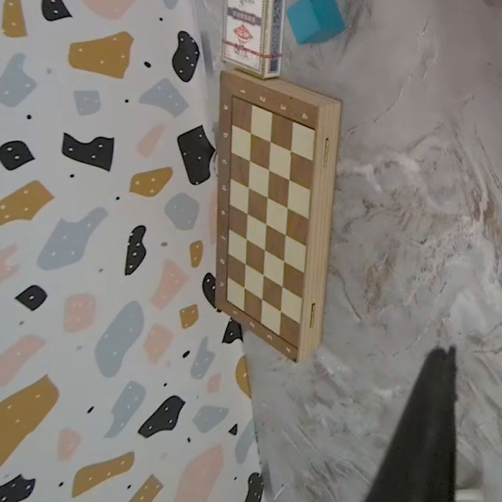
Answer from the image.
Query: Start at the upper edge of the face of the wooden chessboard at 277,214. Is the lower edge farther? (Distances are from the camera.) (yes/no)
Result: yes
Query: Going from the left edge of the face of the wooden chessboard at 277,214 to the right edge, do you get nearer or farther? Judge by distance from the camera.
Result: nearer
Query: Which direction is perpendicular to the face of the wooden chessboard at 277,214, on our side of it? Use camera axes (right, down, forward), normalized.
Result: x=-0.76, y=0.35, z=-0.55
